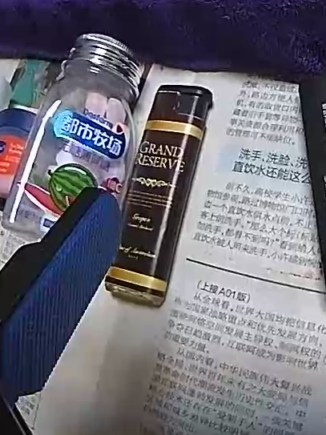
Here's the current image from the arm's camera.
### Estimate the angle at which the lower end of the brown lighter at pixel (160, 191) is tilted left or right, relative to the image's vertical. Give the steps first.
Ends: lower (135, 301); upper (189, 83)
Result: left by 14 deg

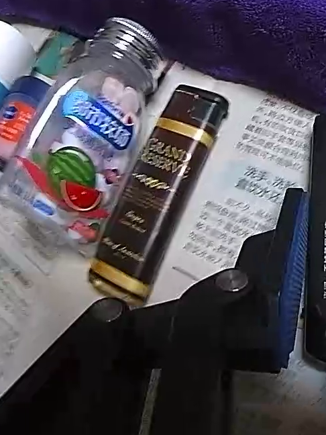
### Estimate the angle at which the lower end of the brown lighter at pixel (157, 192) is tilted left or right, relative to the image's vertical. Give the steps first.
Ends: lower (114, 298); upper (207, 88)
Result: left by 24 deg

